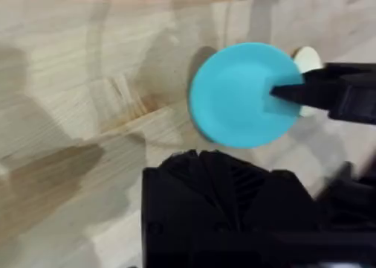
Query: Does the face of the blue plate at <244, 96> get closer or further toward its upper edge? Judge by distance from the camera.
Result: closer
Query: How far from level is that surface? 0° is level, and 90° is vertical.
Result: 38 degrees
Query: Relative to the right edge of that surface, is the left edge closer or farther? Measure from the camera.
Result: closer
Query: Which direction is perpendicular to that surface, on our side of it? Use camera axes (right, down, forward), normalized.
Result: x=0.16, y=0.32, z=-0.93
